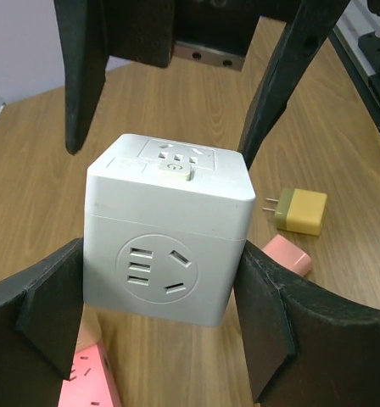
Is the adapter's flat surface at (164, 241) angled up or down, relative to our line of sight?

down

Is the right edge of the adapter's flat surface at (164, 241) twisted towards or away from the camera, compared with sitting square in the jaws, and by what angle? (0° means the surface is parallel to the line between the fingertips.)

towards the camera by 5°

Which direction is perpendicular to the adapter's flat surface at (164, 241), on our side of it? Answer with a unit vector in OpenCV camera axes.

(-0.04, 0.39, -0.92)

